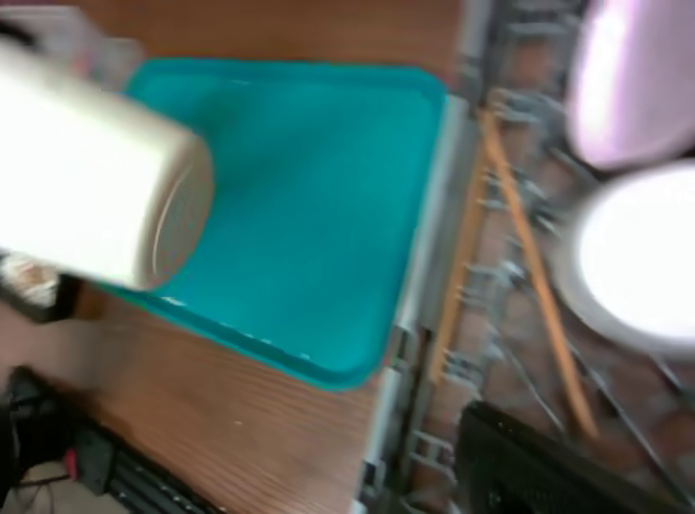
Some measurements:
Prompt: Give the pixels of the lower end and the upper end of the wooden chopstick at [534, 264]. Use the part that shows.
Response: [590, 437] and [484, 110]

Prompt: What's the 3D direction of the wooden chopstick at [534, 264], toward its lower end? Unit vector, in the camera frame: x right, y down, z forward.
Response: x=0.20, y=0.96, z=-0.21

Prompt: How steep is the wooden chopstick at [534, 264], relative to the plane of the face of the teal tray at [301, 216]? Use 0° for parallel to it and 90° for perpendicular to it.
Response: 2°

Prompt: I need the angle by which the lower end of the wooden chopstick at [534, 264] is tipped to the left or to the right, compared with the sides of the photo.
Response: 18° to the right

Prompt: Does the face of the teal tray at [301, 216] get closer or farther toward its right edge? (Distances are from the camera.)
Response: Closer

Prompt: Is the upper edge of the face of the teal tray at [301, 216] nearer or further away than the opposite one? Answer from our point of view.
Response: Further away

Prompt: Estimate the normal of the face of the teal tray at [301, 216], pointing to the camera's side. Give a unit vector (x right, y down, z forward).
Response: x=-0.33, y=-0.10, z=-0.94

